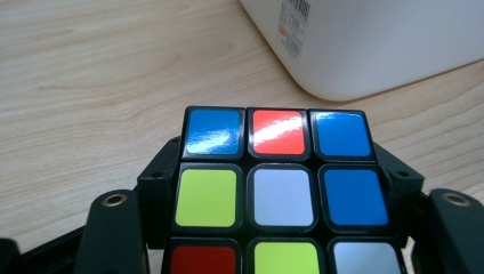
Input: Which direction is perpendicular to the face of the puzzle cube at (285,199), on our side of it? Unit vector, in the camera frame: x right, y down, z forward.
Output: x=0.01, y=-0.49, z=-0.87
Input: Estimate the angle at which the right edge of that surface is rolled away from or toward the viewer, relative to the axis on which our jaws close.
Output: 0°
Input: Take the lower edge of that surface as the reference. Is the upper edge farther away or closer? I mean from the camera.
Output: farther away
